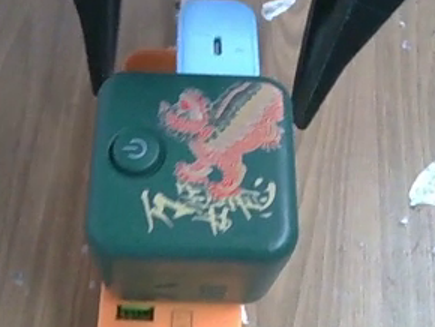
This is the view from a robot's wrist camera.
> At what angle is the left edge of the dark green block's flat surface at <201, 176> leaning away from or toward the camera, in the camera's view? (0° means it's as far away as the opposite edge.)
3° toward.
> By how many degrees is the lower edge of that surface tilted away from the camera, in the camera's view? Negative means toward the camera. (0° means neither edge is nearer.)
-24
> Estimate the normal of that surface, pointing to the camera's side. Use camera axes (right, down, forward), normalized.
(0.07, -0.43, -0.90)
